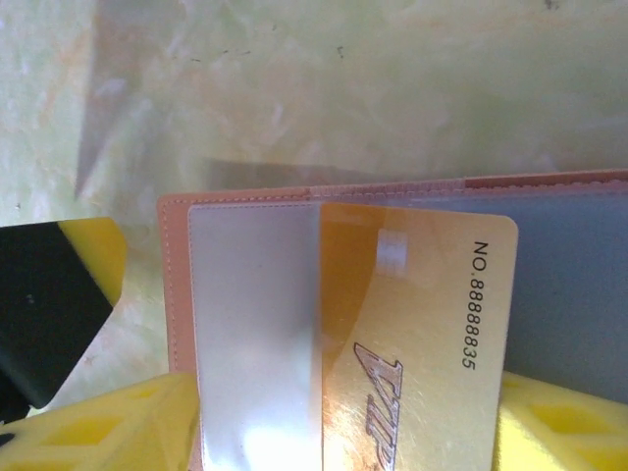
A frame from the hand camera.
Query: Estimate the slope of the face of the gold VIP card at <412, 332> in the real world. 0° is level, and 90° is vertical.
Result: 7°
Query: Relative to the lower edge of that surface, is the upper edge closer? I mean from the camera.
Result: yes
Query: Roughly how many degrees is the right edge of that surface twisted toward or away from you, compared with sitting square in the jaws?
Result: toward me by 41°
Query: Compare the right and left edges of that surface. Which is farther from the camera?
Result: the left edge
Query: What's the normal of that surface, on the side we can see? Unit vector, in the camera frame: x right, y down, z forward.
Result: (-0.67, 0.10, -0.73)
